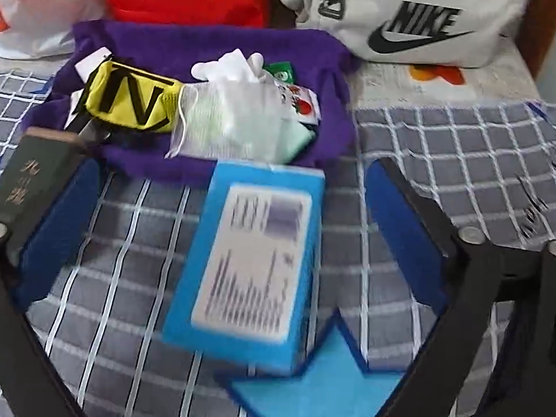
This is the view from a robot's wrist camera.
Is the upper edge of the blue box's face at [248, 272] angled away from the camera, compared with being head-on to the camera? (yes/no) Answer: yes
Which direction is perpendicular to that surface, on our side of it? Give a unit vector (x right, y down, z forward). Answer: [0.01, -0.40, -0.92]
